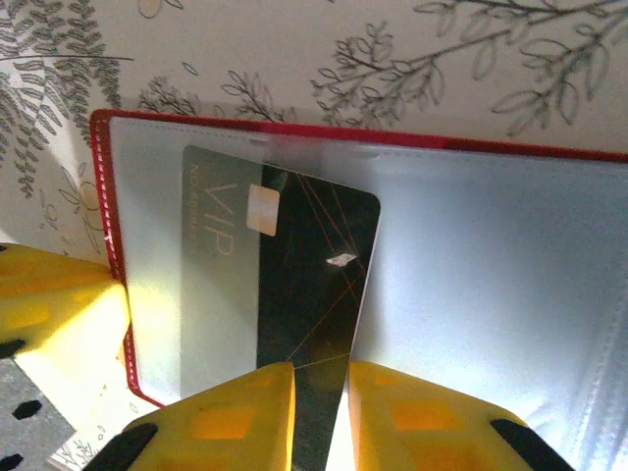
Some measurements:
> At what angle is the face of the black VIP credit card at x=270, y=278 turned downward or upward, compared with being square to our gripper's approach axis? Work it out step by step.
Normal (right, down, forward): (-0.42, 0.24, -0.88)
Fingers: (0.00, -0.42, 0.91)
Result: 10 degrees up
